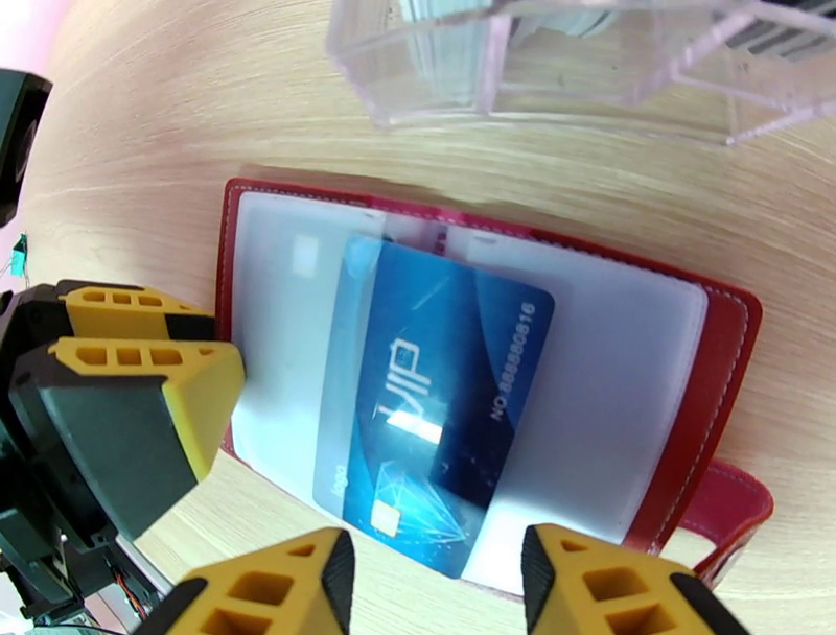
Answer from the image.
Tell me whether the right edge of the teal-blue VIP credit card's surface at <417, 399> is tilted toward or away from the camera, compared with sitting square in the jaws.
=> Toward the camera.
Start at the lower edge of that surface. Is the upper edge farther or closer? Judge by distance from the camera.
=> Closer.
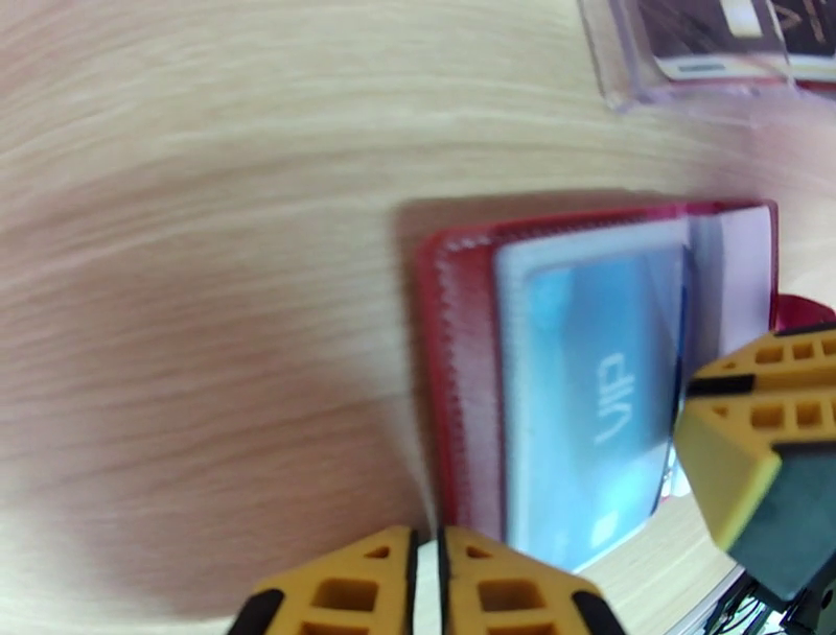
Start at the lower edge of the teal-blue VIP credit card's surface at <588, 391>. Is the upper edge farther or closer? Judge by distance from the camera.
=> Closer.
